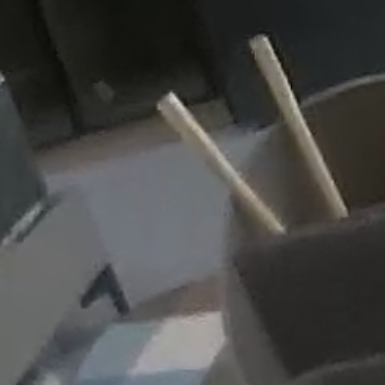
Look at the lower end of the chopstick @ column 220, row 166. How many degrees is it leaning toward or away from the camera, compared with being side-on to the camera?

away by 4°

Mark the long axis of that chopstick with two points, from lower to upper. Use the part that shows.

column 280, row 234 and column 161, row 97

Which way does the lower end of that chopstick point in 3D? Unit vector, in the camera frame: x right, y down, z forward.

x=0.66, y=0.74, z=0.07

